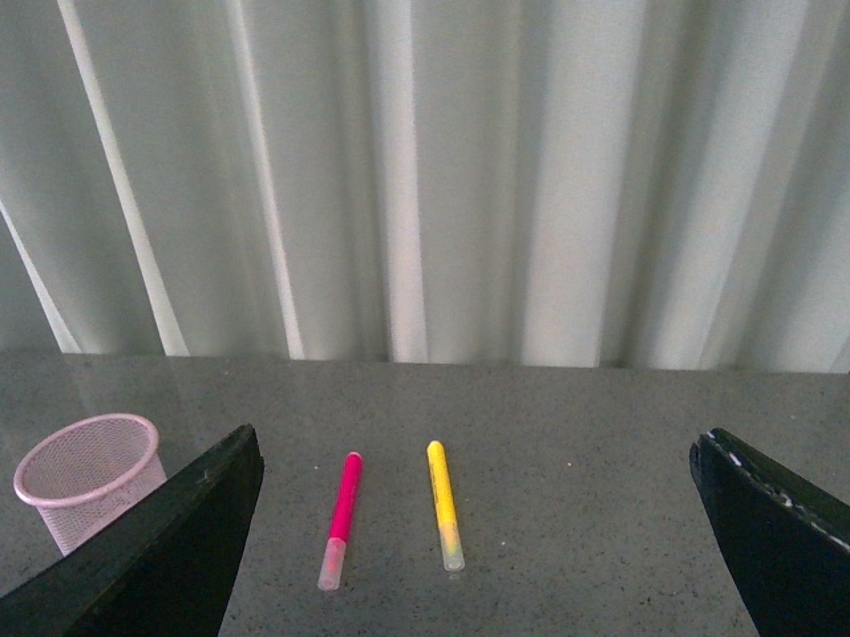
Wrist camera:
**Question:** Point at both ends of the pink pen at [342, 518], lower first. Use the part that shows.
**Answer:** [326, 590] and [356, 452]

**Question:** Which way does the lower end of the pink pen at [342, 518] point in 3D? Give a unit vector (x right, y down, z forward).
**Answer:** (-0.05, 0.52, -0.85)

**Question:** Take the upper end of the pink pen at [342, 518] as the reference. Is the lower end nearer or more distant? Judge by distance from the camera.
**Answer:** nearer

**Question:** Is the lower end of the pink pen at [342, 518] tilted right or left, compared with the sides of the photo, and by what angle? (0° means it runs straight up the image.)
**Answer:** left by 12°

